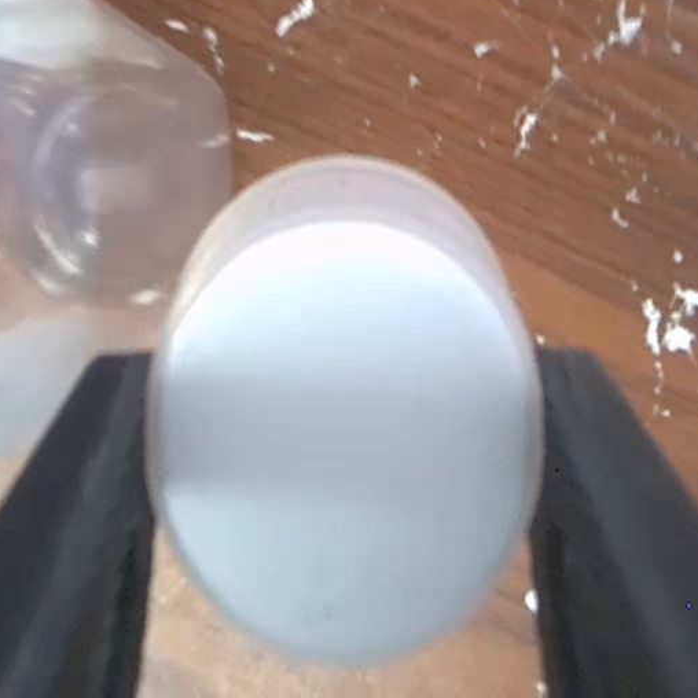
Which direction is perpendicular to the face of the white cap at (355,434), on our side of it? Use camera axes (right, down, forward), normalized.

(0.05, 0.40, -0.92)

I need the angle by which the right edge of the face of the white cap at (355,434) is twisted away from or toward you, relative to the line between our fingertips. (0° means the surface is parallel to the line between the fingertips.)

0 degrees.

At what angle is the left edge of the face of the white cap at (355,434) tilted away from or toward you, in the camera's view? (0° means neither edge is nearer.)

3 degrees toward me.

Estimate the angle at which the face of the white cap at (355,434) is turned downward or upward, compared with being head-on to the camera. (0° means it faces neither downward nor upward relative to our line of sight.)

27 degrees downward.

